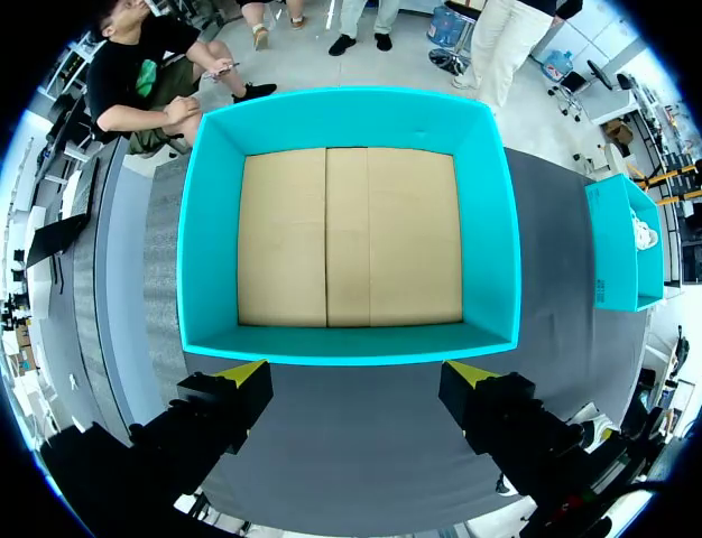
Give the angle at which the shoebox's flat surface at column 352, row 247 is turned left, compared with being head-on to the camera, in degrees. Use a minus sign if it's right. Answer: 0
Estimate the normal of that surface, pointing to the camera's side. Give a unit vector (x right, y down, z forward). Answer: (-0.01, -0.03, -1.00)
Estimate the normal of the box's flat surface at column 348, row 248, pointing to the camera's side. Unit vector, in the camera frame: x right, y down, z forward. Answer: (-0.01, -0.03, -1.00)
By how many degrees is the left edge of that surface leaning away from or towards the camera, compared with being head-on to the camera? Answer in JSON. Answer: {"direction": "away", "degrees": 1}
